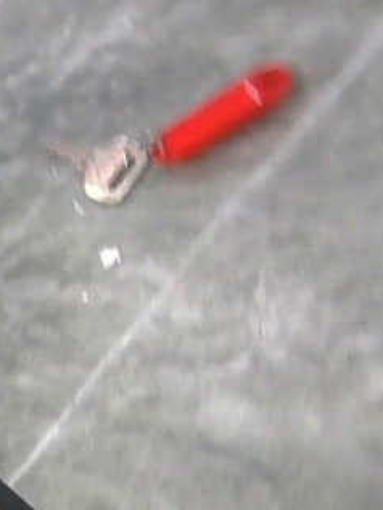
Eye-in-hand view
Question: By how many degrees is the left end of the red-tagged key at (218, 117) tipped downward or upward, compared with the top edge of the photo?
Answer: 34 deg down

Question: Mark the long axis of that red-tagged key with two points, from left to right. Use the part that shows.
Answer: (154, 160) and (290, 70)

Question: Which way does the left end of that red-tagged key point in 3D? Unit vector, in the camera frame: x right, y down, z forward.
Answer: [-0.86, 0.52, 0.03]

